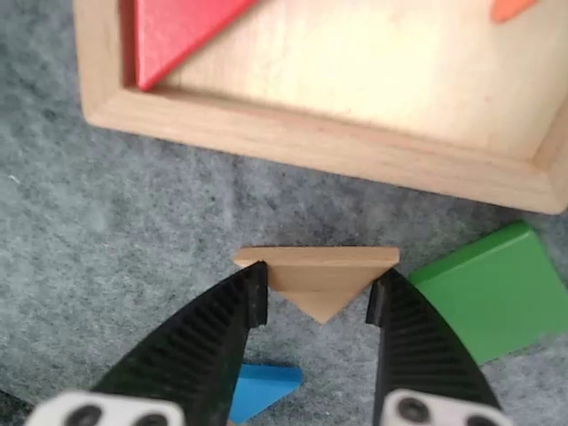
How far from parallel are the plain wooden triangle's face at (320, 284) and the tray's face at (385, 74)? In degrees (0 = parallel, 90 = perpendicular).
5 degrees.

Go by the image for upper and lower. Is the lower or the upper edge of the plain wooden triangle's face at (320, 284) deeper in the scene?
Lower.

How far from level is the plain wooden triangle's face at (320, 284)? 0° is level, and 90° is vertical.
5 degrees.

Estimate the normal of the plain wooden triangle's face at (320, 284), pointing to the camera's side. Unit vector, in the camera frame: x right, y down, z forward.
(-0.14, 0.55, -0.82)

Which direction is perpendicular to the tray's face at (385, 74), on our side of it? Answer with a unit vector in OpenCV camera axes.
(-0.06, 0.51, -0.86)

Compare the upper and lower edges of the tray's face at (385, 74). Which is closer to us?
Upper.

